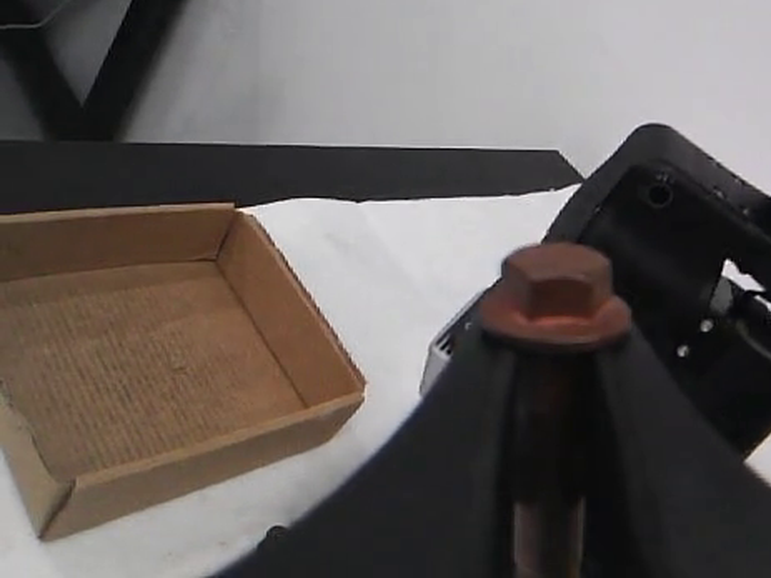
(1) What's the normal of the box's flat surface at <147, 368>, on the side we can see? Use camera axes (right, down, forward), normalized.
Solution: (0.44, -0.68, -0.58)
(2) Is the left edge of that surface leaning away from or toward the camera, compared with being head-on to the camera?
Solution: toward
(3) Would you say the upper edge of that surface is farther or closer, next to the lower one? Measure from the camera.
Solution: farther
